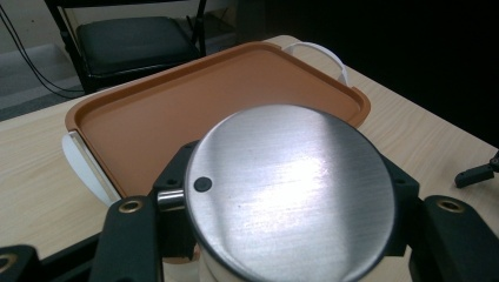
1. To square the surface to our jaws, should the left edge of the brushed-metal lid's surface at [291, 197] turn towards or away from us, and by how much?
Turn it 1 degree away from us
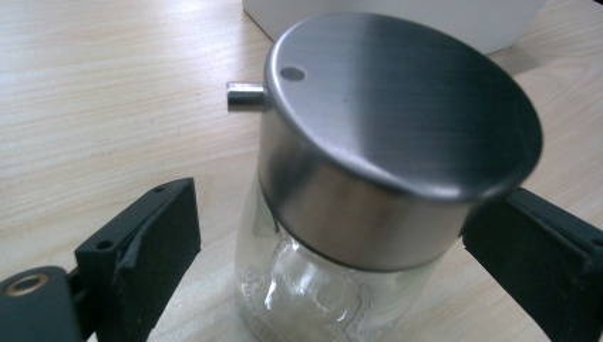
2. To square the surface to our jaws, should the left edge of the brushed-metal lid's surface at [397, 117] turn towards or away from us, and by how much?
Turn it 7 degrees away from us
